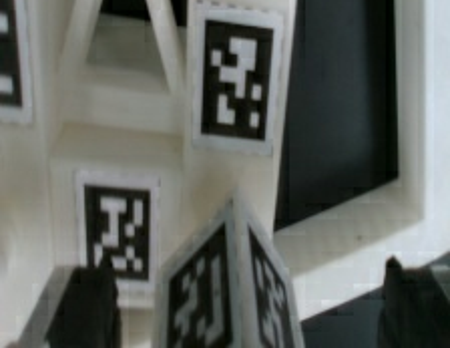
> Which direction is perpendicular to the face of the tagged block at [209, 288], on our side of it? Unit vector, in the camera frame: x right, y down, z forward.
x=-0.57, y=-0.58, z=-0.58
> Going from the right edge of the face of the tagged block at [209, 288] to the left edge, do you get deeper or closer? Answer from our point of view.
deeper
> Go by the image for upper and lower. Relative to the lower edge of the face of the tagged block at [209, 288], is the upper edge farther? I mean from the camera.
yep
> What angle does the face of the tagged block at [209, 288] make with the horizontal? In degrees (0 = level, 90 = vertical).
80°
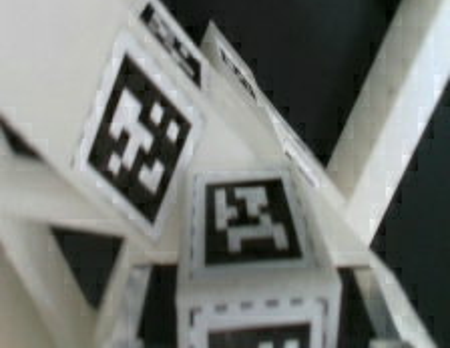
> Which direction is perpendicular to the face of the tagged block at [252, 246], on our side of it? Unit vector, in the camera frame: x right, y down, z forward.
x=-0.01, y=-0.88, z=-0.47
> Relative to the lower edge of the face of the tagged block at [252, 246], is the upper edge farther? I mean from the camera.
yep
